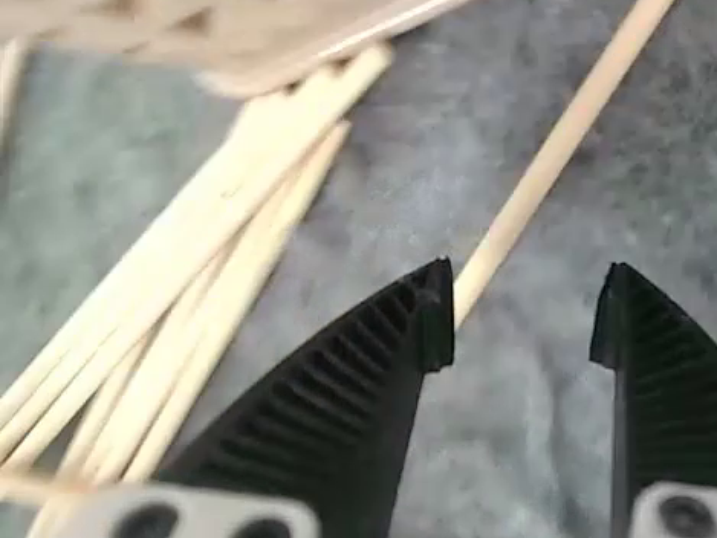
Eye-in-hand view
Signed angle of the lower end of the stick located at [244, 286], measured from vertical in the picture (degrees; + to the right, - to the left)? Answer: -30
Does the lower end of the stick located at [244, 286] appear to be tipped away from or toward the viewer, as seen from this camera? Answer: Away from the viewer.
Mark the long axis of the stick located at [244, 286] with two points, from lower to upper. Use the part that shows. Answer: [132, 483] and [339, 120]
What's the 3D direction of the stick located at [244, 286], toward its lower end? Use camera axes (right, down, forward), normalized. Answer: (-0.46, 0.79, 0.40)
